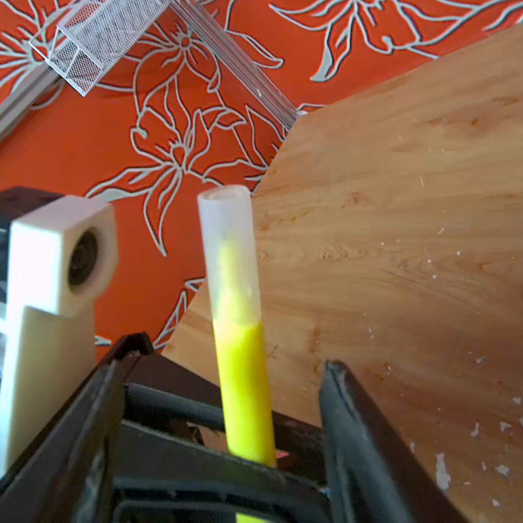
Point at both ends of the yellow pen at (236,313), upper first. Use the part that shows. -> (223,187) and (253,470)
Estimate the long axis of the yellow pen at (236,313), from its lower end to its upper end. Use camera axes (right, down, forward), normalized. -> (-0.09, -0.94, -0.34)
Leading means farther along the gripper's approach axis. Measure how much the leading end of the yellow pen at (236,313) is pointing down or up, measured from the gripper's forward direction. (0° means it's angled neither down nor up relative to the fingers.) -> 68° up
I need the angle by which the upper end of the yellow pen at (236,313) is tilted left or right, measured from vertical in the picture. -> 6° left
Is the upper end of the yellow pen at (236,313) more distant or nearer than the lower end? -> nearer
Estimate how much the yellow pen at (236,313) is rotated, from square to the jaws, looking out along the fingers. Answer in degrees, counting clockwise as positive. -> -7
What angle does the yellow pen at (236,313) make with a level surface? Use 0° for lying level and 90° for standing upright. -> 49°
